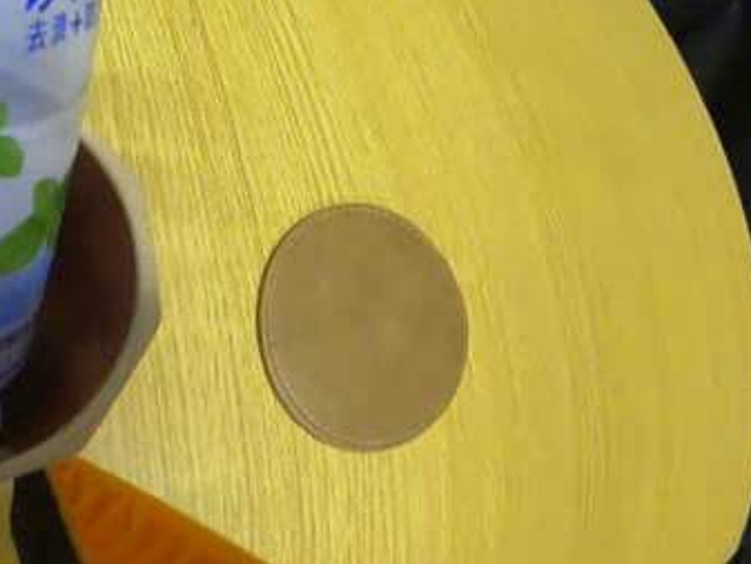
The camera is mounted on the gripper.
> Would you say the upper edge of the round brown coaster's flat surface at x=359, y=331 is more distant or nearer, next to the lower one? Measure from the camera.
More distant
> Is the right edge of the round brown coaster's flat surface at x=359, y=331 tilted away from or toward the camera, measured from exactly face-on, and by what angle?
Away by 37 degrees
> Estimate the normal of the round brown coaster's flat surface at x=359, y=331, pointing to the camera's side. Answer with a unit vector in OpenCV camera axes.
[0.60, -0.25, -0.76]
